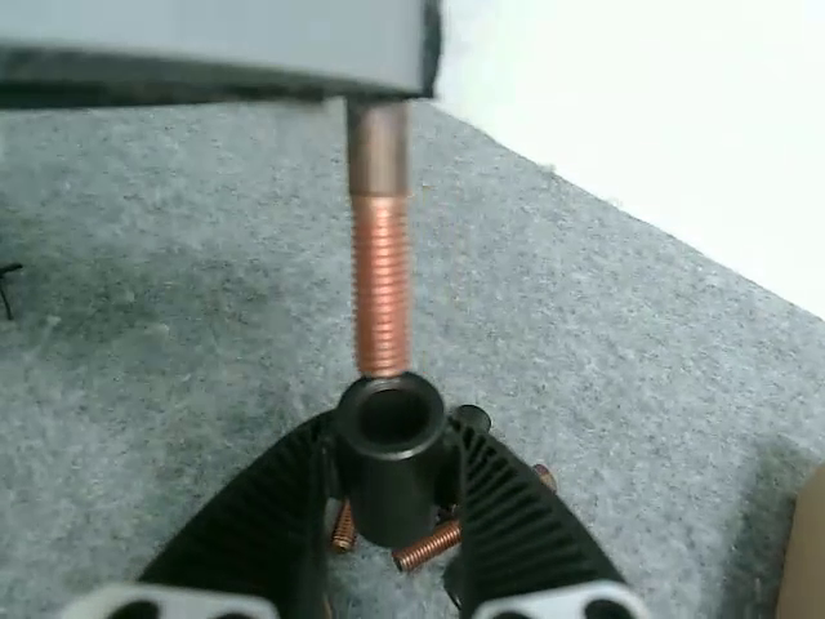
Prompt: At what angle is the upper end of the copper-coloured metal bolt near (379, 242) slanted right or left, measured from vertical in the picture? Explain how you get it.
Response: Ends: upper (374, 101); lower (383, 376)
Result: Left by 2 degrees.

